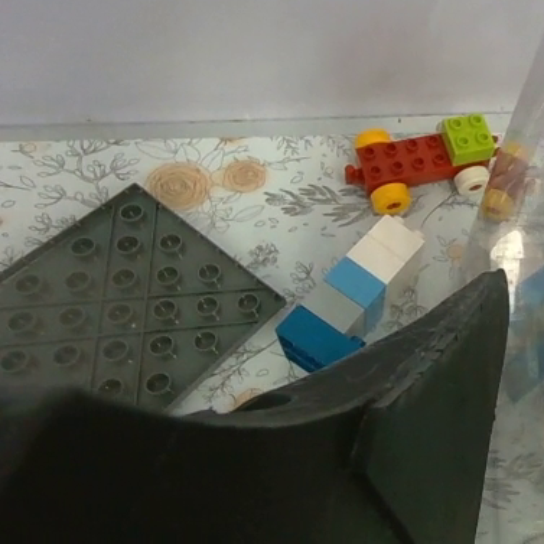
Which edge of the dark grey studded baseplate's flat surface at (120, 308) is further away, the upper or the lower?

upper

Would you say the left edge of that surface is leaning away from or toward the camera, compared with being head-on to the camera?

away

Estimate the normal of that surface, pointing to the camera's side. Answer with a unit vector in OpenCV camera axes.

x=-0.08, y=-0.35, z=-0.93

